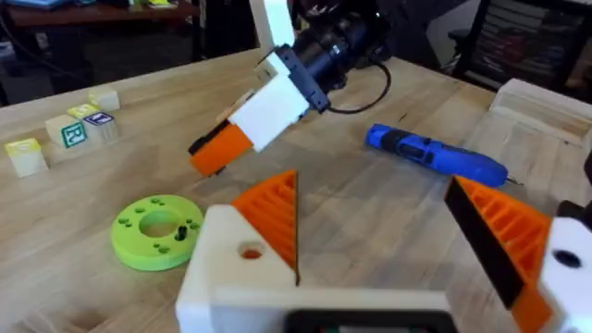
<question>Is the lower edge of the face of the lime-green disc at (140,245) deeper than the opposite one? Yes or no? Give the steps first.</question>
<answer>Normal (right, down, forward): (0.14, -0.80, -0.59)
Result: no</answer>
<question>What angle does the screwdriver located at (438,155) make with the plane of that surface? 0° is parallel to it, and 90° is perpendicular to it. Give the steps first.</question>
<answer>Ends: right (522,184); left (367,131)
Axis, left to right (right, down, forward): (0.87, 0.36, -0.34)
Other normal: (0.14, -0.80, -0.59)
Result: 2°</answer>
